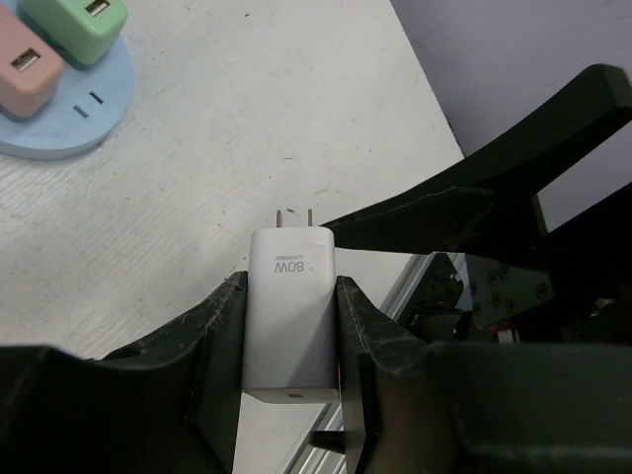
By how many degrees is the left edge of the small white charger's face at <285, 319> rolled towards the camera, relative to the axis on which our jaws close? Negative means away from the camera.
-4
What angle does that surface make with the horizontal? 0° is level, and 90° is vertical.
48°
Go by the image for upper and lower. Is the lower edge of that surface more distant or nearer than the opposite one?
nearer
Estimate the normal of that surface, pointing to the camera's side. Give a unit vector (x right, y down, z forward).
x=-0.06, y=-0.42, z=-0.91
